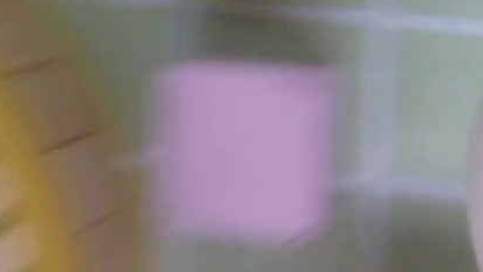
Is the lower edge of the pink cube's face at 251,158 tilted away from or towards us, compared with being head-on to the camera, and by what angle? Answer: Away by 13°
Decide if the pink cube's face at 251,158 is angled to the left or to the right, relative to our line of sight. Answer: Left
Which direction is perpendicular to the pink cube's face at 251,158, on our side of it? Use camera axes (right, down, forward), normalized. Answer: [-0.27, 0.19, -0.94]
